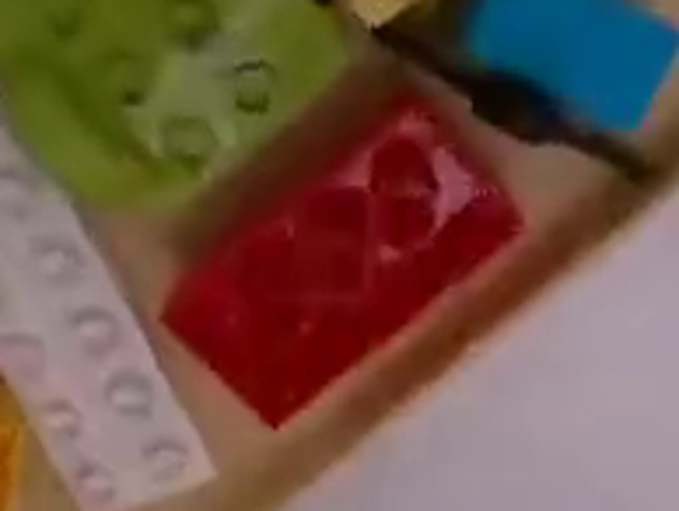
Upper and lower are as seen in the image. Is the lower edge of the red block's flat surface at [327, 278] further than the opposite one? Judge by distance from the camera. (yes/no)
yes
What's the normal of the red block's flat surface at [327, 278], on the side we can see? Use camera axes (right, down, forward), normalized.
[0.02, 0.43, -0.90]
